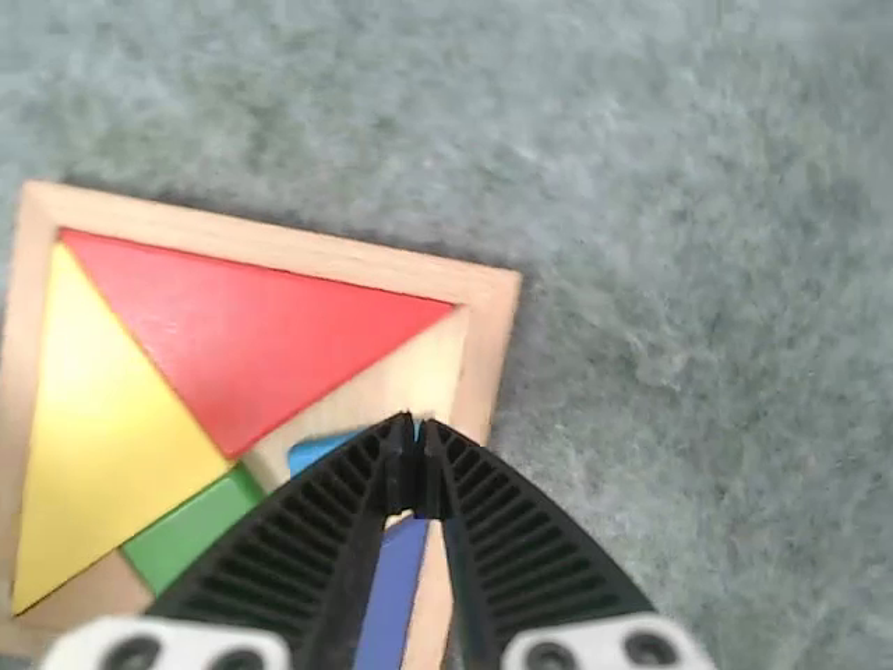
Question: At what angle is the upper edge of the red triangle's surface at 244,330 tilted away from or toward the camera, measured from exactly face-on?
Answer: toward the camera by 8°

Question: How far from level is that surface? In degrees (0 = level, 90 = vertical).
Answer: 1°

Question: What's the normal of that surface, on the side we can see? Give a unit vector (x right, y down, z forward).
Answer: x=0.01, y=0.14, z=-0.99

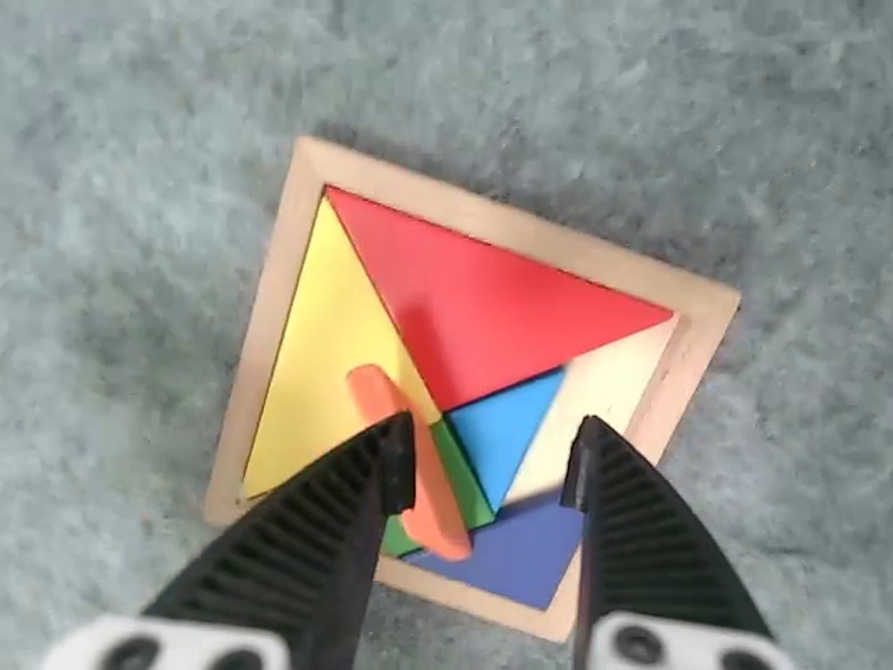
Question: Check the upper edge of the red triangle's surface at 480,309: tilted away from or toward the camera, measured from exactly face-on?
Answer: toward the camera

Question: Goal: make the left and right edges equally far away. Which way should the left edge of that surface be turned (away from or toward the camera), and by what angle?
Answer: turn it toward the camera by 3°

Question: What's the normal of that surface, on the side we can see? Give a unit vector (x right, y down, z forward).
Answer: x=-0.10, y=0.28, z=-0.96

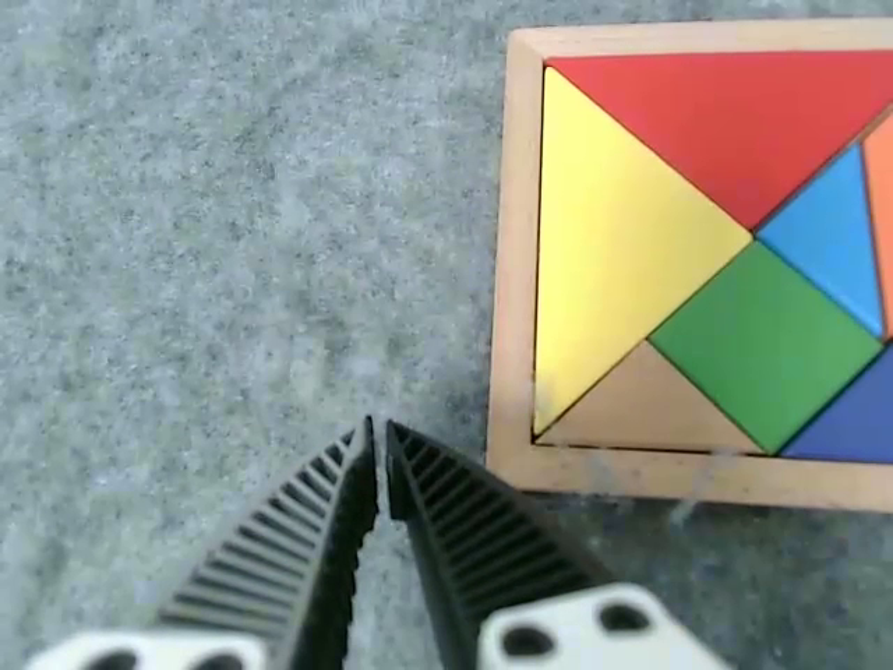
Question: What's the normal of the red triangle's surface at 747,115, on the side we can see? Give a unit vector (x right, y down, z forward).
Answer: x=-0.10, y=-0.30, z=-0.95

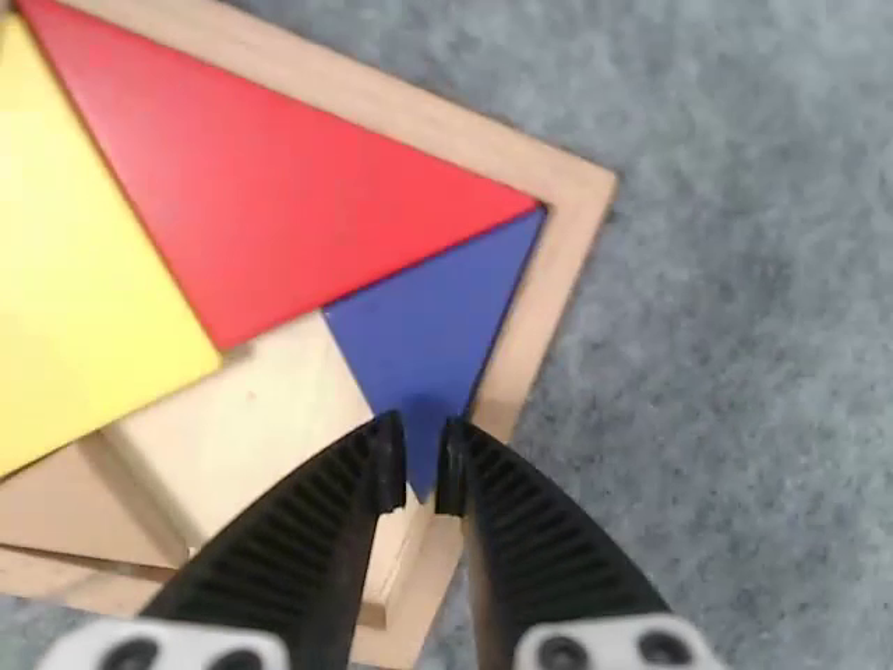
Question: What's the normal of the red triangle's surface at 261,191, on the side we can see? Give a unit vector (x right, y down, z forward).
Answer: x=0.15, y=0.27, z=-0.95

